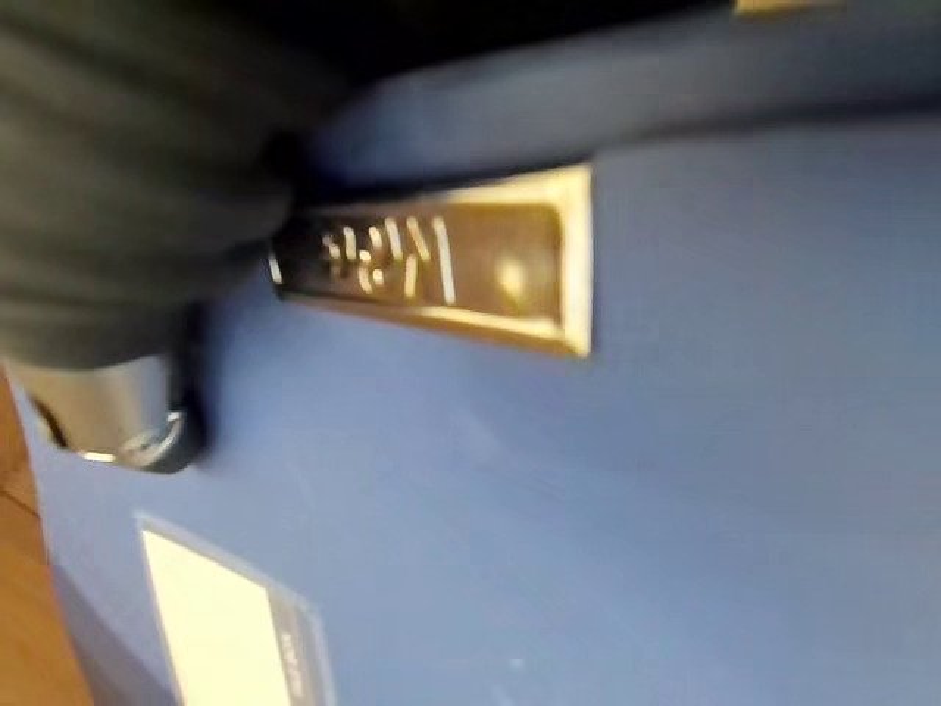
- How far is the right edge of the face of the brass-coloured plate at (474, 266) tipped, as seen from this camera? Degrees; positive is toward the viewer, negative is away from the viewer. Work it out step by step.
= Normal (right, down, forward): x=-0.46, y=0.20, z=-0.86
Result: 27
